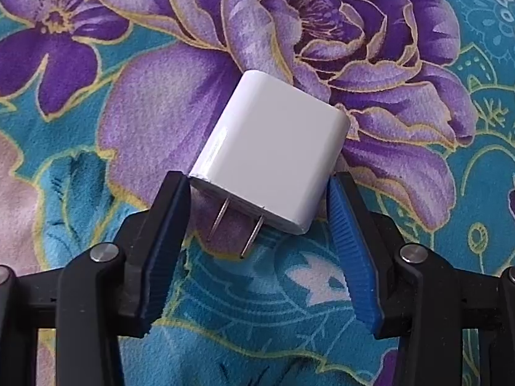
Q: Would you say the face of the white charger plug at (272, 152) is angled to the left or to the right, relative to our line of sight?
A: Right.
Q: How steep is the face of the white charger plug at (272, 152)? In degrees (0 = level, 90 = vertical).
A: 6°.
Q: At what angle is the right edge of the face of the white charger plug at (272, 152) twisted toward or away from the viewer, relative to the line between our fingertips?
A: 6° away.
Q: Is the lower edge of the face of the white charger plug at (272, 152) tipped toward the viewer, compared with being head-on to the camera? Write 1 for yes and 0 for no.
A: 1
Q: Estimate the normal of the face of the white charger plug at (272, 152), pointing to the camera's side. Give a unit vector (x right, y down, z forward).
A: x=0.12, y=-0.23, z=-0.97
